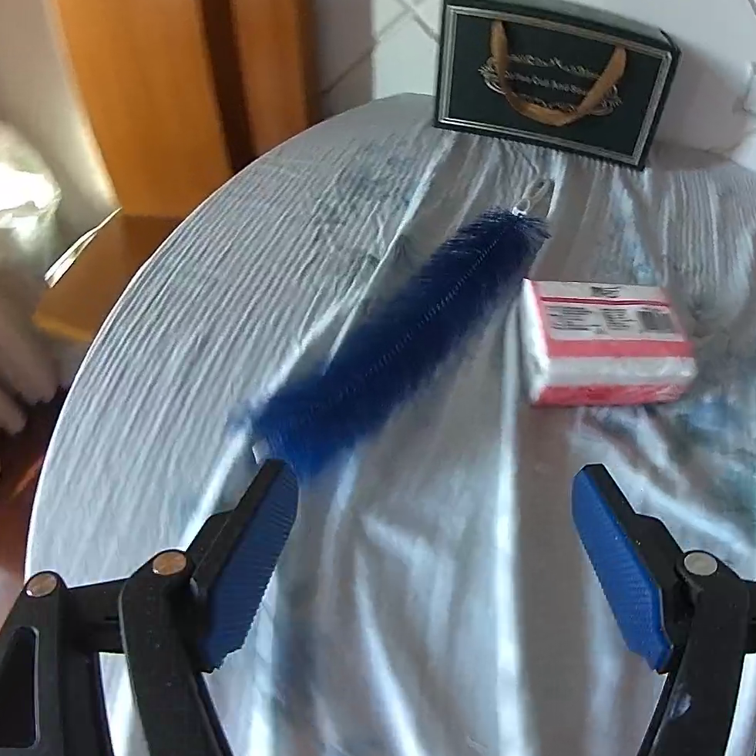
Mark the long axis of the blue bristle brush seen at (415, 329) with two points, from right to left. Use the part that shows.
(560, 192) and (271, 467)
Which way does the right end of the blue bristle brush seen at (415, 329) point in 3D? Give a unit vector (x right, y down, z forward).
(0.67, -0.65, 0.36)
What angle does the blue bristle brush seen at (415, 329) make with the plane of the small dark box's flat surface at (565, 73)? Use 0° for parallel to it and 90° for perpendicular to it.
66 degrees
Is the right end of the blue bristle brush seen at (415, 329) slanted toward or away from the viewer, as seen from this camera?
away
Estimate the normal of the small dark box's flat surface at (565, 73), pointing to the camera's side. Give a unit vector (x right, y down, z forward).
(-0.30, 0.81, -0.51)
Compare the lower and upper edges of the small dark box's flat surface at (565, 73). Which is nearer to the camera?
upper
